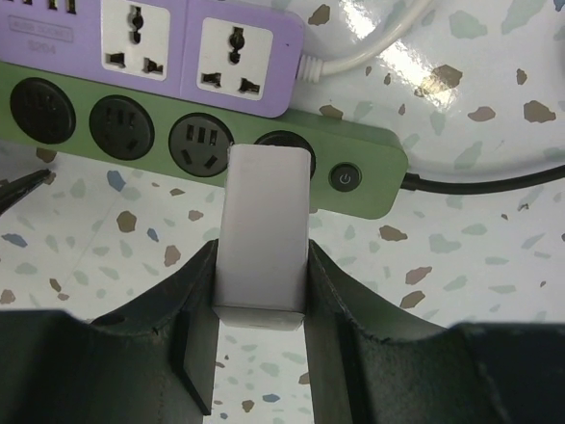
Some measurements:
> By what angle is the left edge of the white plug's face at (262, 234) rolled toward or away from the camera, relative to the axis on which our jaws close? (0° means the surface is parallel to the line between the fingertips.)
0°.
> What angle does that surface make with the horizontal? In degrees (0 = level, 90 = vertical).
52°.
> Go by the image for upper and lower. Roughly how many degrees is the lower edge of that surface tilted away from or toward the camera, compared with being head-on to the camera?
Toward by 19°.
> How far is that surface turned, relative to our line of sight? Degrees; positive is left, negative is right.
0
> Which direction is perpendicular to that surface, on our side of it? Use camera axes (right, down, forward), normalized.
x=0.05, y=-0.37, z=-0.93
